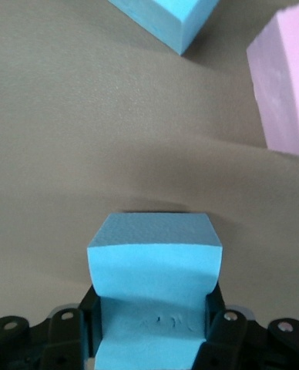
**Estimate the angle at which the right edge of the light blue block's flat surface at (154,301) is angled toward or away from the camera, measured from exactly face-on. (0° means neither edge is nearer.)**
0°

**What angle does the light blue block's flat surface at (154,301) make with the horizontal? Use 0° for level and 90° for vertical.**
4°

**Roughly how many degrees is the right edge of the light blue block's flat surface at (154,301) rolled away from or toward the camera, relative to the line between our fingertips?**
4° away

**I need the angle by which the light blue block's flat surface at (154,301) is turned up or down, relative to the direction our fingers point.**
4° down

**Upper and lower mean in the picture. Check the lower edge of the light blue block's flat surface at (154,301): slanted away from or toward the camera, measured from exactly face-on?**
away

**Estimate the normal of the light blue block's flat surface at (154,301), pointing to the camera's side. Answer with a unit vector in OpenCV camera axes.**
[-0.02, 0.15, -0.99]

